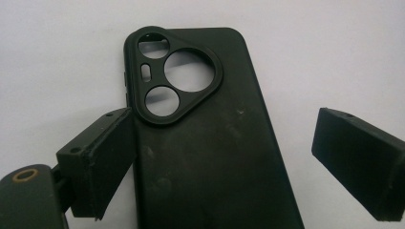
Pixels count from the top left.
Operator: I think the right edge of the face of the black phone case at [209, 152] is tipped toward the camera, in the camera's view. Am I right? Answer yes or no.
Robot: no
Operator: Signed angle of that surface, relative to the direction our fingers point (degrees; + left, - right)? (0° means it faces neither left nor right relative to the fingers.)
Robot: -11
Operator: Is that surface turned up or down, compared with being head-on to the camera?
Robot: up
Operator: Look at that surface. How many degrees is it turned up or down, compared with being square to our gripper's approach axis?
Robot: 38° up
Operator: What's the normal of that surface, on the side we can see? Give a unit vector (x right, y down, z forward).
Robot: (0.15, -0.35, -0.92)
